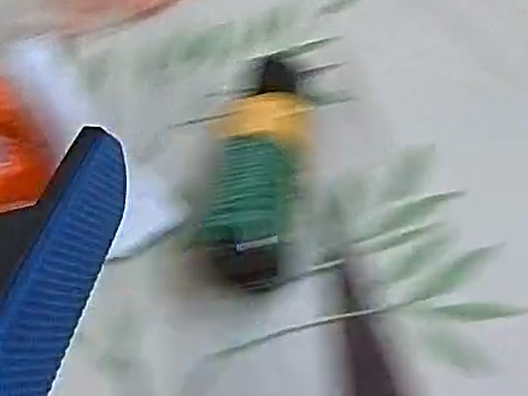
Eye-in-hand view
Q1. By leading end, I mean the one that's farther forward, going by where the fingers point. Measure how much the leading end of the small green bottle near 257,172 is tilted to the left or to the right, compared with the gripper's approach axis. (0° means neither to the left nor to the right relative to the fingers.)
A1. 6 deg to the right

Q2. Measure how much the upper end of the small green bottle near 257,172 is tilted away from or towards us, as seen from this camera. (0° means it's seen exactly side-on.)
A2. 38 deg away from us

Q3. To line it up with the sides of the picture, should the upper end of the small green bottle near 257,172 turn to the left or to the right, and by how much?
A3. Turn it 12 deg to the left

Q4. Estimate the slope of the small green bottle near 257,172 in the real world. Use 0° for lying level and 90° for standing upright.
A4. 2 deg

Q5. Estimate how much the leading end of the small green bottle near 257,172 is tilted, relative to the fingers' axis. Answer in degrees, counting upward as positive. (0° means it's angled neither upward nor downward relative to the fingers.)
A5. 19

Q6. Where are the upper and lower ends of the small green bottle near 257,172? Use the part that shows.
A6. 283,58 and 232,287

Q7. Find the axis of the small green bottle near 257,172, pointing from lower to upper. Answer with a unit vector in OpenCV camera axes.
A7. [0.17, -0.80, 0.57]

